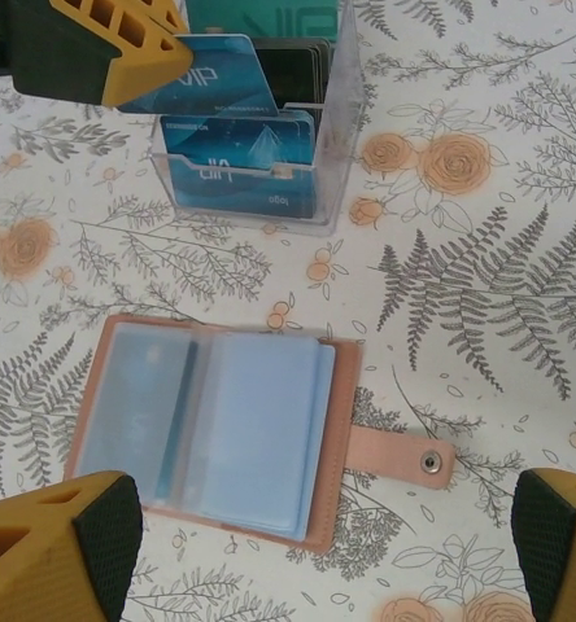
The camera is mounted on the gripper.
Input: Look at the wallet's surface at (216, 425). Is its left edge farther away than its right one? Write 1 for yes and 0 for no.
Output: 1
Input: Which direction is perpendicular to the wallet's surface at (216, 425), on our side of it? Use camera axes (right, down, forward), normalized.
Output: [-0.33, -0.27, -0.90]
